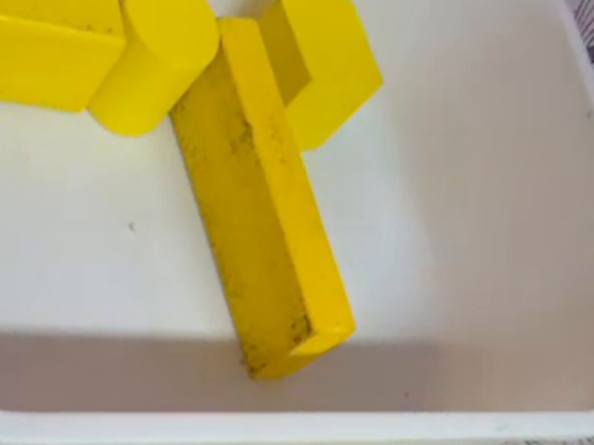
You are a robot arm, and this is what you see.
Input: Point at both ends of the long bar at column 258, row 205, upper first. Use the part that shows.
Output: column 205, row 29 and column 306, row 370
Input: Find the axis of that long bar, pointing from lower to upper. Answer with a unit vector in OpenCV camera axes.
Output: x=-0.31, y=-0.88, z=0.35
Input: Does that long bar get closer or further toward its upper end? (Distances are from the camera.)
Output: Further.
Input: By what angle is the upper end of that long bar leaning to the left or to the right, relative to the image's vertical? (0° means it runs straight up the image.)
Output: Left by 16 deg.
